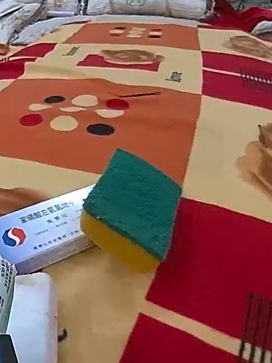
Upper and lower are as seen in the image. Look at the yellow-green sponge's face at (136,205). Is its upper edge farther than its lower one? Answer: Yes.
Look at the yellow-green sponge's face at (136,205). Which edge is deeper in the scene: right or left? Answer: Right.
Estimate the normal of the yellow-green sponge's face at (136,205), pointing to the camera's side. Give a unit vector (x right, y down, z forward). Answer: (0.47, -0.69, -0.55)
